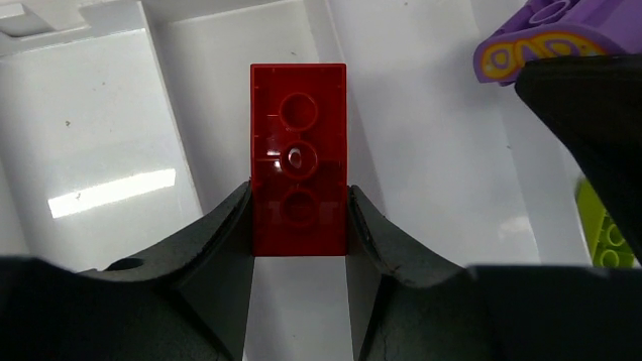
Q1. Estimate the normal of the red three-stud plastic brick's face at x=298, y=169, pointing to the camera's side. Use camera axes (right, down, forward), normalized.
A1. [0.04, 0.07, -1.00]

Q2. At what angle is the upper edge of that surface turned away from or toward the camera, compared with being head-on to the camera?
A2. 3 deg toward.

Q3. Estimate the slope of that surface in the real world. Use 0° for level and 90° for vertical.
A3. 12 deg.

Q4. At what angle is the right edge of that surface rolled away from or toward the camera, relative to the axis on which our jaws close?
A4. 2 deg away.

